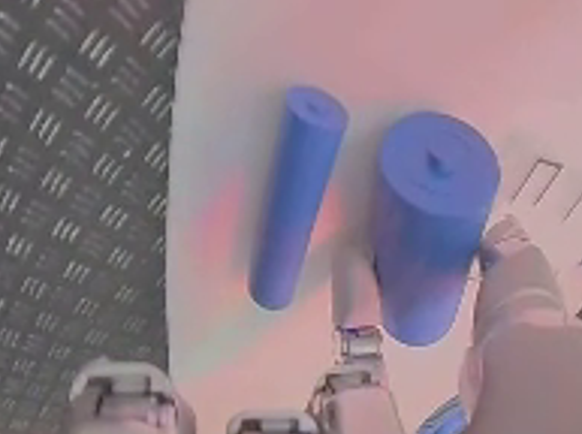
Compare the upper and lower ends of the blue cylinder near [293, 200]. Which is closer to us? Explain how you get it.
Ends: lower [268, 309]; upper [324, 91]
Axis, upper to lower (right, down, forward): x=-0.24, y=0.77, z=0.59
Result: Upper

